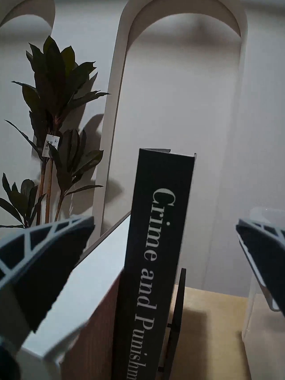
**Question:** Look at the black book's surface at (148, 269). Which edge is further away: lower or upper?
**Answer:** Lower

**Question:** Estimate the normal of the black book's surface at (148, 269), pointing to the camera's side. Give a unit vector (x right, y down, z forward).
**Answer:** (-0.19, 0.20, -0.96)

